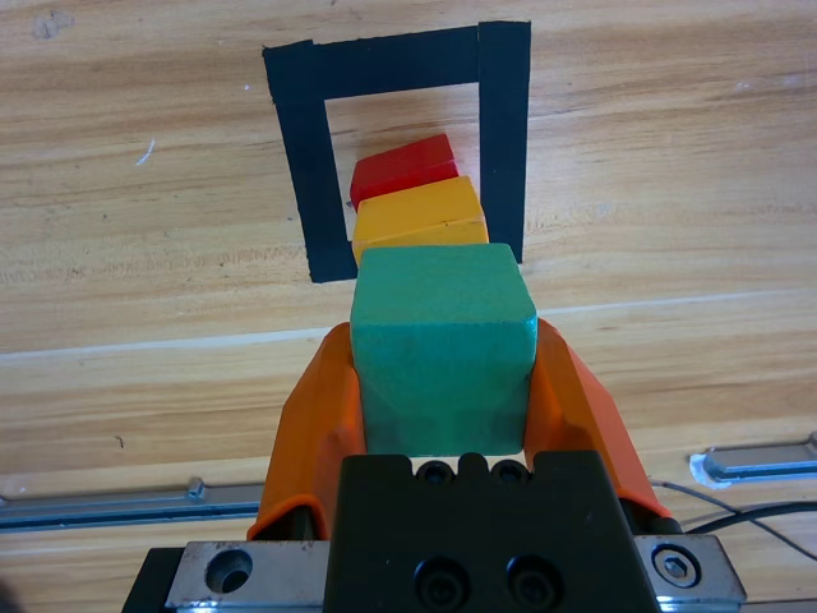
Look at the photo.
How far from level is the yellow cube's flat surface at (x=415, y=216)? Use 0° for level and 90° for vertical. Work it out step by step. Normal (right, down, forward): (-0.25, -0.77, -0.59)
Up: (0.01, 0.52, -0.85)
Result: 84°.
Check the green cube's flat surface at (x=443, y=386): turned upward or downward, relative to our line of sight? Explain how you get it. Normal (right, down, forward): (0.01, 0.48, -0.88)
Result: Down.
